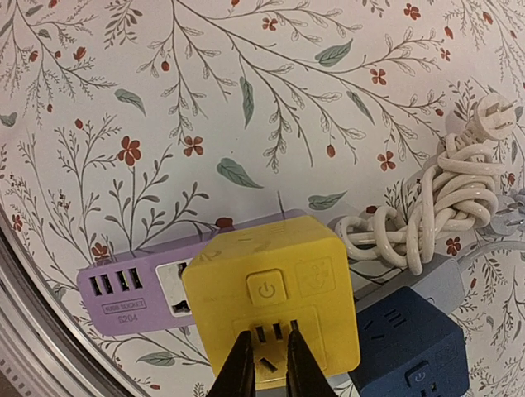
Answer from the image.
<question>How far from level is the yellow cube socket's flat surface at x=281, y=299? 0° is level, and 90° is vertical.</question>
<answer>3 deg</answer>
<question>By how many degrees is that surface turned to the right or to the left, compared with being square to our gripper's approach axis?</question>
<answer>0 deg</answer>
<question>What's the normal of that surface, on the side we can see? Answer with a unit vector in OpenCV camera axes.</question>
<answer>[-0.01, 0.05, -1.00]</answer>
